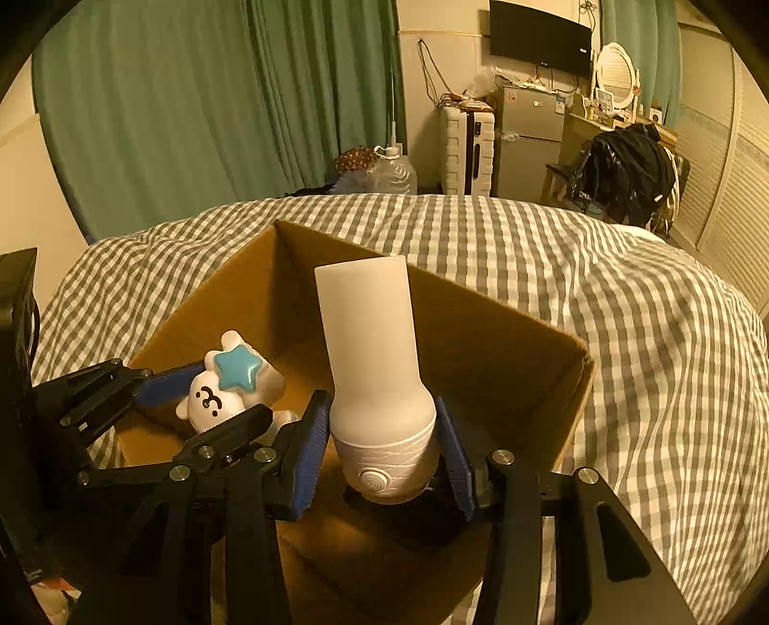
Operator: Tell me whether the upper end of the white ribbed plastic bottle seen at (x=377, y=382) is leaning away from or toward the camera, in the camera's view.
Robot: Toward.
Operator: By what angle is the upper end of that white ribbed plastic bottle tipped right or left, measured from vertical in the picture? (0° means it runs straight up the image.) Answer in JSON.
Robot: {"direction": "left", "degrees": 8}
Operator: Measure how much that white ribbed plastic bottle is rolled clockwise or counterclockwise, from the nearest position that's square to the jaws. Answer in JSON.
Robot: {"direction": "counterclockwise", "degrees": 8}
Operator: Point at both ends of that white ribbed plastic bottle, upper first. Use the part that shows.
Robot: (x=360, y=259) and (x=395, y=504)
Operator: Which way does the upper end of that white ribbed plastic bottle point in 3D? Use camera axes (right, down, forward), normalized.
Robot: x=-0.13, y=-0.99, z=-0.09
